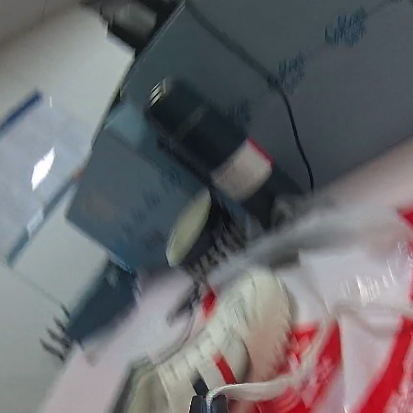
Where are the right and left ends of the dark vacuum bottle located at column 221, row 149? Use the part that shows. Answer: column 286, row 213 and column 152, row 89
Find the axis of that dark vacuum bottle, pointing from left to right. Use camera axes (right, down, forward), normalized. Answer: [0.72, 0.66, 0.21]
